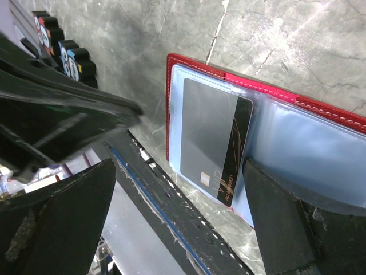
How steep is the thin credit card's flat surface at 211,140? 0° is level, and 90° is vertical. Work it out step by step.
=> Normal (right, down, forward): [-0.72, 0.33, -0.61]
Up: [-0.73, 0.34, -0.59]
Result: 1°
